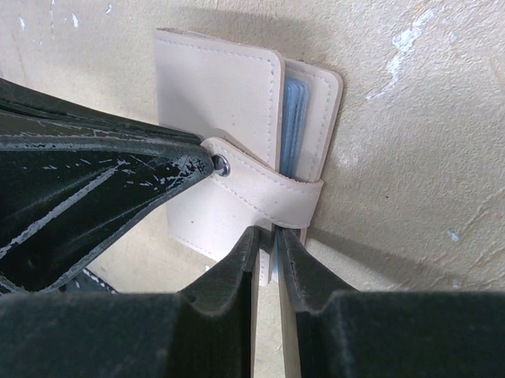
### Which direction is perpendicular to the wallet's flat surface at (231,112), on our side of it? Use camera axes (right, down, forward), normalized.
x=-0.59, y=0.39, z=-0.71

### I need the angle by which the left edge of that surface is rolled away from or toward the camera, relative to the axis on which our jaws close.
33 degrees away.

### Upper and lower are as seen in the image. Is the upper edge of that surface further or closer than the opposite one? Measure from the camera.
Closer.

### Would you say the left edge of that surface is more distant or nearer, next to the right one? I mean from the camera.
More distant.

